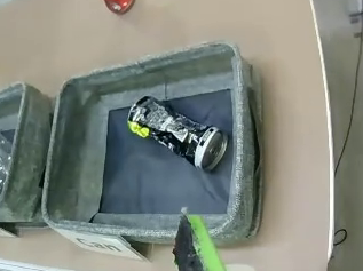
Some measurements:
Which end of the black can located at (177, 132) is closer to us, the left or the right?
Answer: Right
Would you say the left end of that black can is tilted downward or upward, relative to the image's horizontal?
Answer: Up
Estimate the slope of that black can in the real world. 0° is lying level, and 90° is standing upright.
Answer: 3°
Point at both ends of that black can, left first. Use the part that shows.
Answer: (131, 108) and (222, 157)
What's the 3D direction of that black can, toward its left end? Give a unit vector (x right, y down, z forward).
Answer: [-0.72, -0.38, 0.58]
